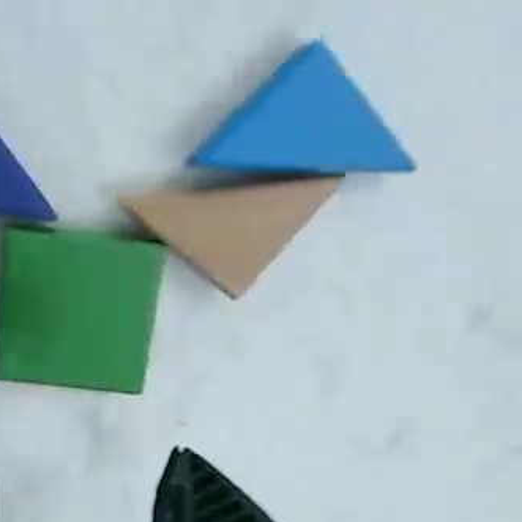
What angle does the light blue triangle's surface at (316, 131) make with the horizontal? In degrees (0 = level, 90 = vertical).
4°
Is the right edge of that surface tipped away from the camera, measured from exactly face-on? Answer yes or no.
yes
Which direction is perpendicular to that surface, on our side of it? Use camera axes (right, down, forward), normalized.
[0.25, 0.13, -0.96]
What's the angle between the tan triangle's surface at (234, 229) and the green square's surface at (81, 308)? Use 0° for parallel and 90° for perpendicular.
1°
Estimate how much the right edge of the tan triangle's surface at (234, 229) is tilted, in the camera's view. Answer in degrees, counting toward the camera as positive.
-12
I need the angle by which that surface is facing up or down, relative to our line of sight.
down by 8°
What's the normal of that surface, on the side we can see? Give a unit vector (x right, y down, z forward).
[0.24, 0.17, -0.95]
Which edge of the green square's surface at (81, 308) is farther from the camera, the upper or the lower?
the lower edge
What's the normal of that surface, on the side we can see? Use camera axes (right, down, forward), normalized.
[0.25, 0.18, -0.95]
